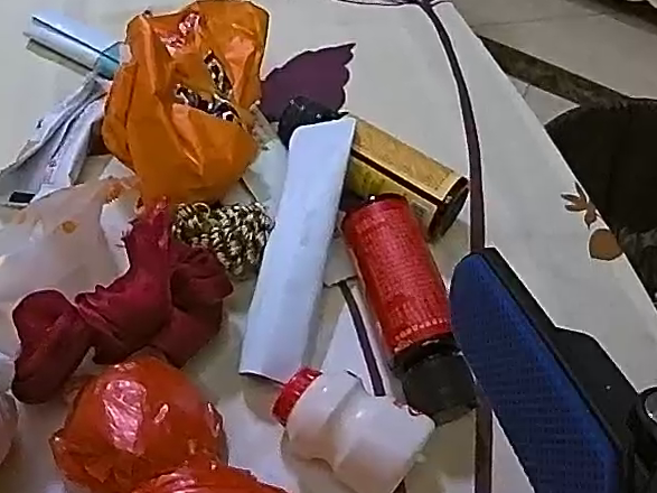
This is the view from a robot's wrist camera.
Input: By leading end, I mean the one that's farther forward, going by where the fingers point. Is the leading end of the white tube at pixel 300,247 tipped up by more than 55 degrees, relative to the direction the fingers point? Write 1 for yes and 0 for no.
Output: 0
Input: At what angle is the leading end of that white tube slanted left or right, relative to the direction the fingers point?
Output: 20 degrees right
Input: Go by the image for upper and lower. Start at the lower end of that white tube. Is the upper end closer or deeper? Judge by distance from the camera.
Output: deeper
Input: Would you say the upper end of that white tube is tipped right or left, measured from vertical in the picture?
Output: right
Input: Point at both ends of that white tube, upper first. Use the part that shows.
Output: 327,112 and 268,380
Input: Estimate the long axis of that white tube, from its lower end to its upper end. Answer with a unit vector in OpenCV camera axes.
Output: [0.16, -0.86, 0.49]
